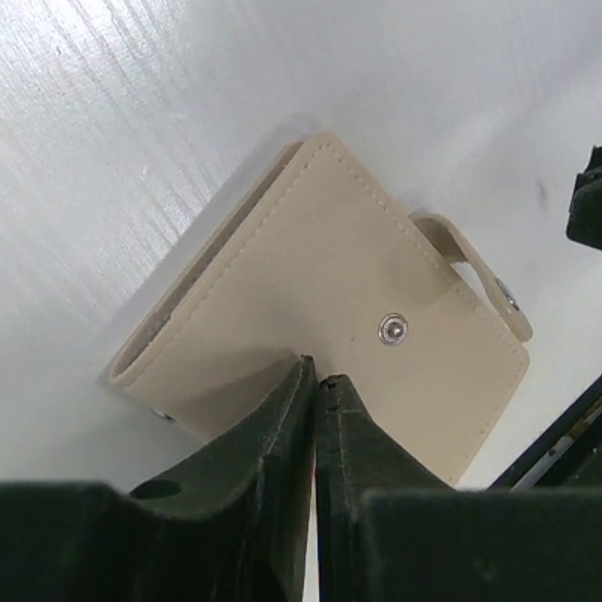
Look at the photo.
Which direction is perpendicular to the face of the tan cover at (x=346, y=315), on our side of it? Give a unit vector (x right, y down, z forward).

(0.43, 0.18, -0.88)

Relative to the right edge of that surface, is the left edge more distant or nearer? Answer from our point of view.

nearer

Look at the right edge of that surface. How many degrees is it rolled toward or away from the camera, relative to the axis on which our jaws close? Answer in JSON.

{"direction": "away", "degrees": 30}

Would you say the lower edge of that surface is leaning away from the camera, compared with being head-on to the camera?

yep

